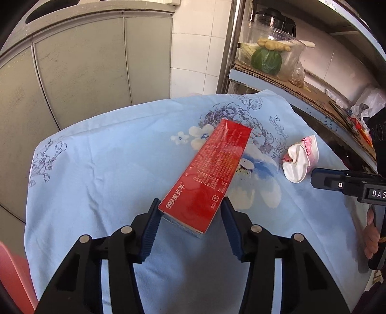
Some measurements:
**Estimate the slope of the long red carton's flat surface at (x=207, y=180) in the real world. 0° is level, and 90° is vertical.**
4°

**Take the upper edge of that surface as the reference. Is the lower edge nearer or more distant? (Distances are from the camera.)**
Nearer

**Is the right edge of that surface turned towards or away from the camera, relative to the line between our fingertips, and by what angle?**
Away from the camera by 2°

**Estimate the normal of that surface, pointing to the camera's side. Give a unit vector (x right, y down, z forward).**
x=0.06, y=-0.62, z=-0.78

